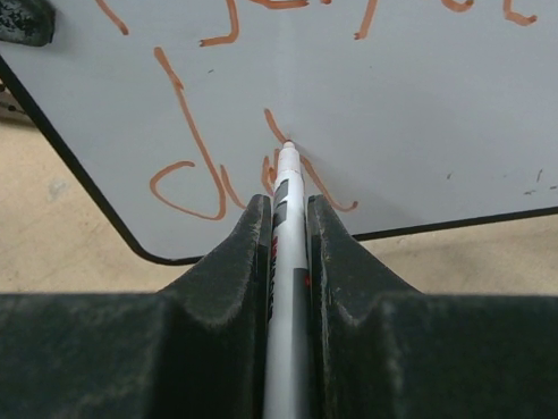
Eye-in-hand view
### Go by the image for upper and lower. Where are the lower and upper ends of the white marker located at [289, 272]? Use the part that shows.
[289, 418] and [289, 141]

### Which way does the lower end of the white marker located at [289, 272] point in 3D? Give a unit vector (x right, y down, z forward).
x=-0.02, y=0.48, z=-0.88

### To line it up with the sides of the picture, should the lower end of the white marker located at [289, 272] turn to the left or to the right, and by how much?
0 deg

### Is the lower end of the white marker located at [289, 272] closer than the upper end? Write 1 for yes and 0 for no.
1

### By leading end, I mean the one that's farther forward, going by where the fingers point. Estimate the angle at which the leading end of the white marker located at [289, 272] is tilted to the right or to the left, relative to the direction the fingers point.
1 deg left

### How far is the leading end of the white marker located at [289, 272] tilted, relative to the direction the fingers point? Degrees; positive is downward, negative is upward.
25

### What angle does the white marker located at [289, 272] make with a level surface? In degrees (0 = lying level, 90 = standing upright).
37 deg

